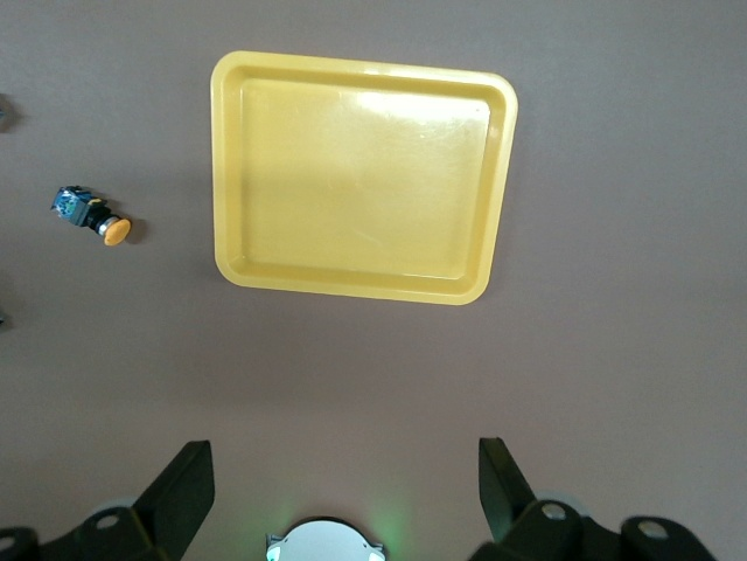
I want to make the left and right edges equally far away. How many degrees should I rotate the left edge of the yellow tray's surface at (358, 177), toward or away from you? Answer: turn it 4 degrees toward me
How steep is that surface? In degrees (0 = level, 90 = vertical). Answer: 0 degrees
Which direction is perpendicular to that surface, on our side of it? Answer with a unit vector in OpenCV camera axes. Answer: [-0.04, 0.32, -0.95]
